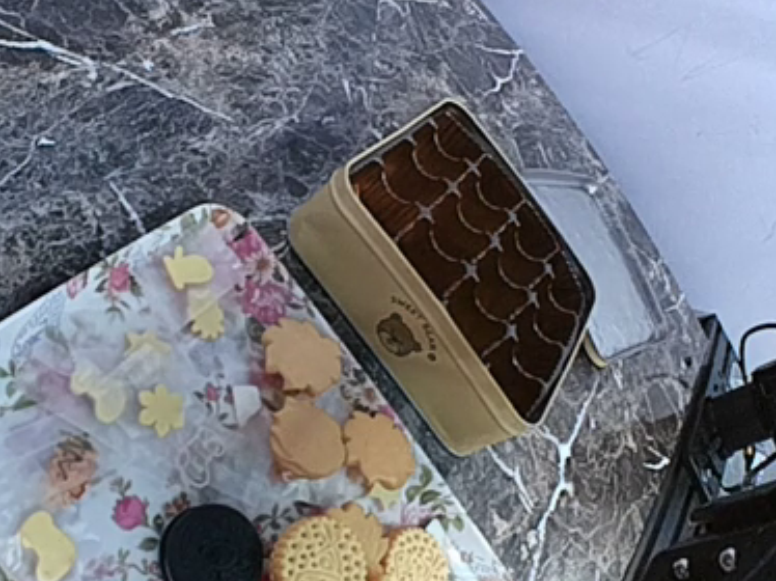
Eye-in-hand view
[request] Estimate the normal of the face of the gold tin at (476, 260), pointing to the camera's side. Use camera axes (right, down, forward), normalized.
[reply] [0.63, -0.43, -0.64]
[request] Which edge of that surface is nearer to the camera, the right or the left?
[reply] the left edge
